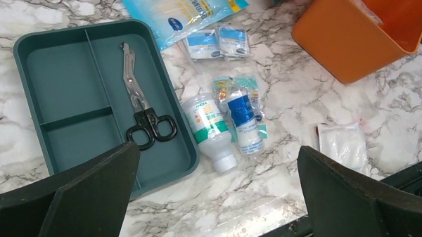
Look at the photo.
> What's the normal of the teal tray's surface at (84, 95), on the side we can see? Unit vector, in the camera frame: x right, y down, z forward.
[0.28, -0.28, -0.92]
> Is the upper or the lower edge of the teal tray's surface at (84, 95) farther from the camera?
the upper edge
